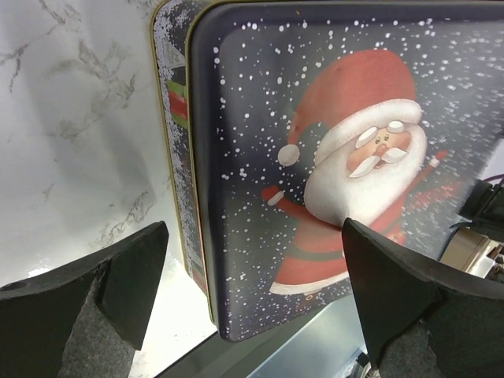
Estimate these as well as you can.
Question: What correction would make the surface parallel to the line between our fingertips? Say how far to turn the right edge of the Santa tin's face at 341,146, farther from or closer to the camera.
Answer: turn it closer to the camera by 25 deg

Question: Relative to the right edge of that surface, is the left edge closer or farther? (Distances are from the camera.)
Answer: closer

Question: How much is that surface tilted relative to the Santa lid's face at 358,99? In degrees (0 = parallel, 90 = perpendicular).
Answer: 1 deg

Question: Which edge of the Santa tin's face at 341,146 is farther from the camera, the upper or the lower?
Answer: the lower edge

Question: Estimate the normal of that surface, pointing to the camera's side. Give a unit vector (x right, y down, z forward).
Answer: x=0.41, y=0.51, z=-0.76

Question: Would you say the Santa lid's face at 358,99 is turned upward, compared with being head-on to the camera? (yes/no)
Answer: no

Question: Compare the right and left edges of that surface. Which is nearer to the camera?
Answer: the left edge

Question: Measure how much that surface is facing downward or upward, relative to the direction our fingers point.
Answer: upward by 17 deg

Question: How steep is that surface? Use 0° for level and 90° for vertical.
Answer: 14 deg

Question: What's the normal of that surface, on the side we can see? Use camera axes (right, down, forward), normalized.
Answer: x=0.41, y=0.49, z=-0.77

